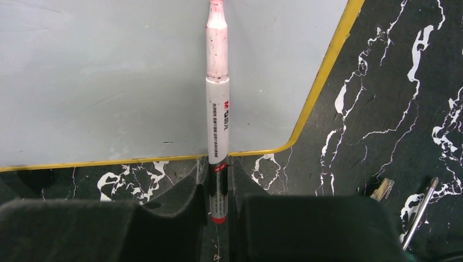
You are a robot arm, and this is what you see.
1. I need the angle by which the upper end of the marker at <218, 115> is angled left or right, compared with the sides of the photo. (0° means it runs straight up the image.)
1 deg left
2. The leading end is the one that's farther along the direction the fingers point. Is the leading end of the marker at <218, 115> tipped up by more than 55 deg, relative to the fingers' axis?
Yep
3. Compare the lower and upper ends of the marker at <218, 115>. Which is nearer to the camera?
Upper
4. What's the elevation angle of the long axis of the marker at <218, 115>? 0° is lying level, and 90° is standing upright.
28 deg
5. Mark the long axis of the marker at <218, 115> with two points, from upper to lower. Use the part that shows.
<215, 0> and <220, 223>
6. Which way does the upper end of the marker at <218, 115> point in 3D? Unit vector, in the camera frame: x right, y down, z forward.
(0.01, -0.85, -0.53)
